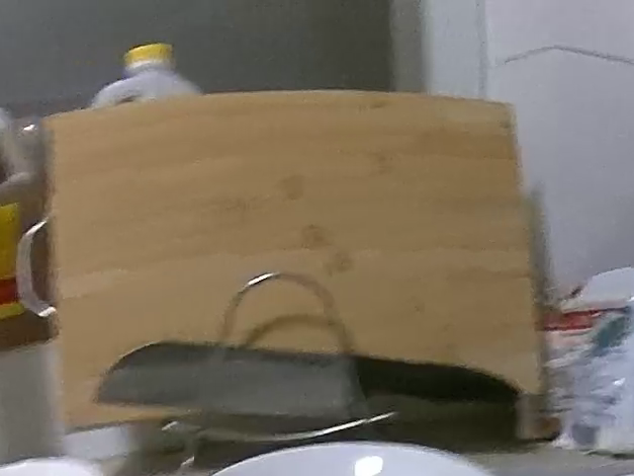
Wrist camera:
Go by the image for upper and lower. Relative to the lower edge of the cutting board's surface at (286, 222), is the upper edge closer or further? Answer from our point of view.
further

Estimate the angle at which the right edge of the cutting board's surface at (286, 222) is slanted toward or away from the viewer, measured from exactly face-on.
away from the viewer by 7 degrees

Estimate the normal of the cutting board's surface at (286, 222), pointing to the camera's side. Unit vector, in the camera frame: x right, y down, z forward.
(0.15, -0.28, -0.95)

